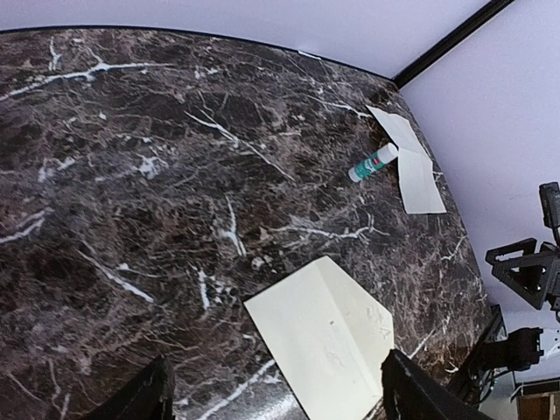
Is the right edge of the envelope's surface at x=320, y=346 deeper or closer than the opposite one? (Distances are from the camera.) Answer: Deeper
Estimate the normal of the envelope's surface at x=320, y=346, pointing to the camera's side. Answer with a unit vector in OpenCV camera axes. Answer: [0.51, -0.35, -0.79]
